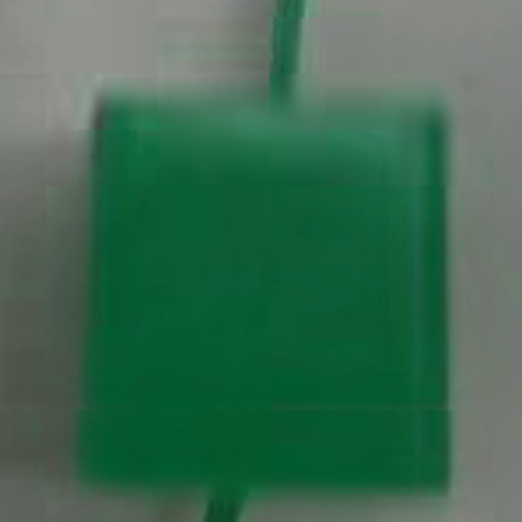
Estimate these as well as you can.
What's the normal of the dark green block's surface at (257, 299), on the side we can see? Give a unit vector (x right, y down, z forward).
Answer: (0.05, 0.09, -0.99)
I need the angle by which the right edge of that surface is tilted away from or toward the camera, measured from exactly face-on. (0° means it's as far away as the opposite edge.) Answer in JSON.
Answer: {"direction": "away", "degrees": 3}
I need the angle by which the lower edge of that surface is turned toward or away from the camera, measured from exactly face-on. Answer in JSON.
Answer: {"direction": "away", "degrees": 7}
